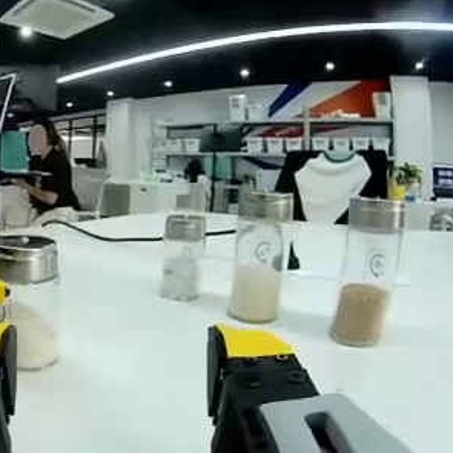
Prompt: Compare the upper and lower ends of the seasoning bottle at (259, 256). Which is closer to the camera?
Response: the upper end

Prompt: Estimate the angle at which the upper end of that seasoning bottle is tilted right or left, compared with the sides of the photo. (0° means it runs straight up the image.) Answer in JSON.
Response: {"direction": "right", "degrees": 6}

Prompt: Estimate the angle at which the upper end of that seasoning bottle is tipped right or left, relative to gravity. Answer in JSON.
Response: {"direction": "left", "degrees": 1}

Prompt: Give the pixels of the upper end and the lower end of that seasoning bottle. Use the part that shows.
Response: (263, 190) and (250, 322)

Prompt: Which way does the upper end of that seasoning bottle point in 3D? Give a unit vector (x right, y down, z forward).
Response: (0.05, -0.99, -0.16)

